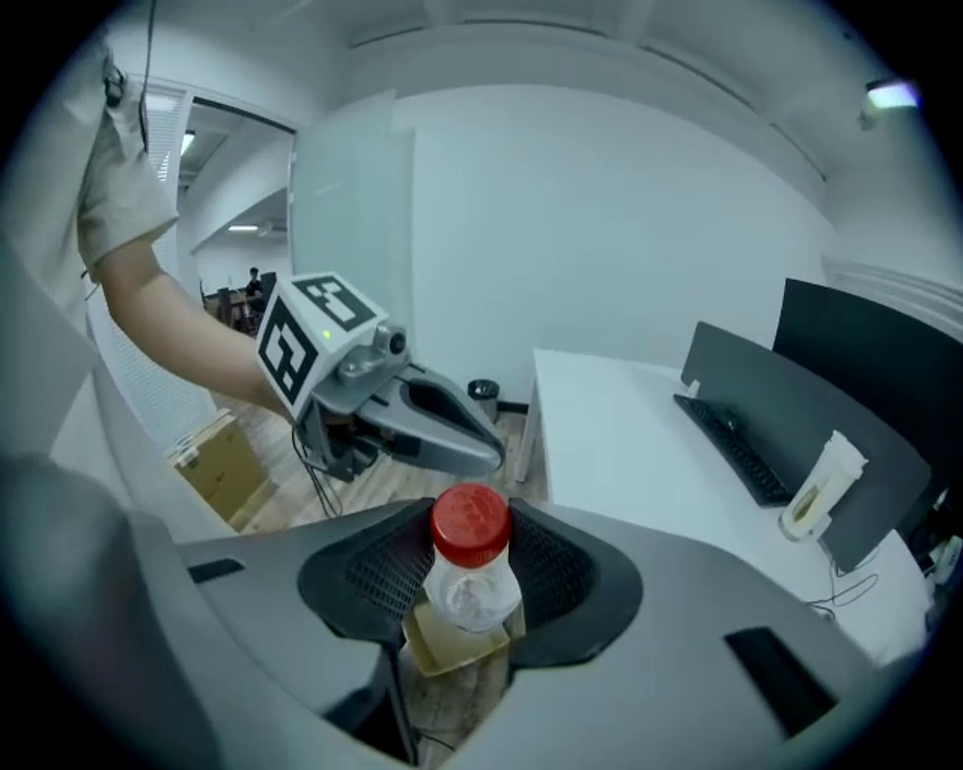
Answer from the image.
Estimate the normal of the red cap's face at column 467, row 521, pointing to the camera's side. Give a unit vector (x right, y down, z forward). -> [0.06, -0.78, -0.62]
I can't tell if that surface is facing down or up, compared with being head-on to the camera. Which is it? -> up
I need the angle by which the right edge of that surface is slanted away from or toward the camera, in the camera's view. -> away by 1°
